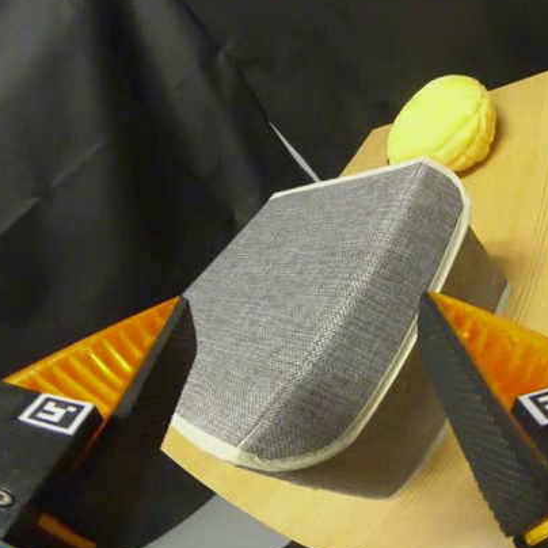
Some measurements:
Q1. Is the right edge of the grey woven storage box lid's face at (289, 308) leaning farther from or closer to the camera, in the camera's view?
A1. closer

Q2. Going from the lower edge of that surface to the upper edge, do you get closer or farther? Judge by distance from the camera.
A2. farther

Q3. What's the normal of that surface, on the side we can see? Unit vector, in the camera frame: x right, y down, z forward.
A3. (-0.65, -0.59, -0.48)

